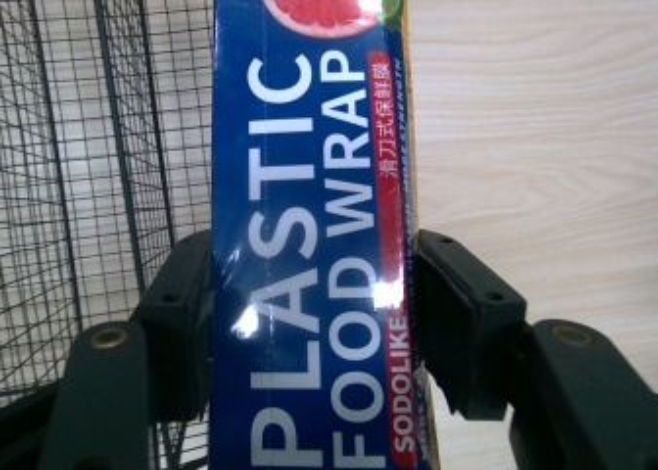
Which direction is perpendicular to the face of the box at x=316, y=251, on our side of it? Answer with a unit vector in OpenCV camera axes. x=0.03, y=-0.13, z=-0.99
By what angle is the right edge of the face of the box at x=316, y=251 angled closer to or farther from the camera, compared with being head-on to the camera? 0°
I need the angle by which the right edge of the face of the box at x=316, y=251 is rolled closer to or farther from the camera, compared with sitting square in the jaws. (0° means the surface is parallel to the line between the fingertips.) closer by 6°
